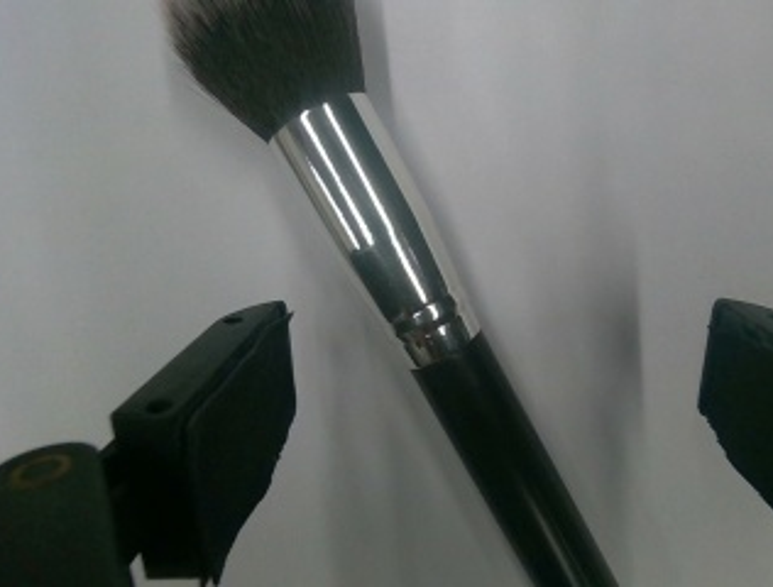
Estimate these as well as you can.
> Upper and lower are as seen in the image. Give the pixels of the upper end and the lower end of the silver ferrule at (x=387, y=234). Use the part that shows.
(x=317, y=105) and (x=453, y=354)
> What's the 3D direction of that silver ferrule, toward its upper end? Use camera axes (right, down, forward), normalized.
[-0.48, -0.87, -0.05]
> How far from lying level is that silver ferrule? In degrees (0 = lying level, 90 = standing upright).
1°.
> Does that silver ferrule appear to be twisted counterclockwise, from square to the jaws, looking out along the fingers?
Yes.
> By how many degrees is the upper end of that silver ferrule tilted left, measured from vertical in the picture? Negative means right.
29
